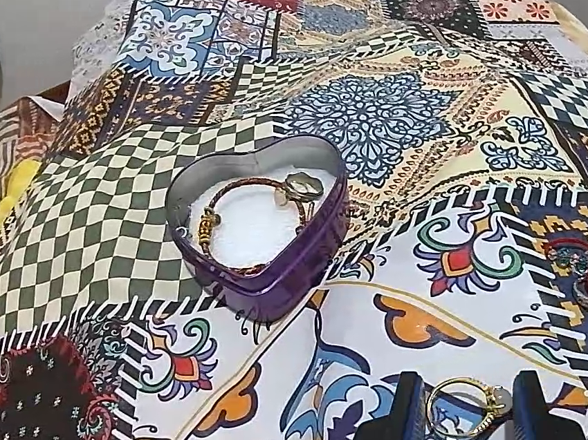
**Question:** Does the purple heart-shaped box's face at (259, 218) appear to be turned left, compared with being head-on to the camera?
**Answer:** yes

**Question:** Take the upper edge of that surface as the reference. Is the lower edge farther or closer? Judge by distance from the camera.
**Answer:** closer

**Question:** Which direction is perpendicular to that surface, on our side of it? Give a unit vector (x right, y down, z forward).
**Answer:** x=-0.23, y=-0.64, z=-0.73

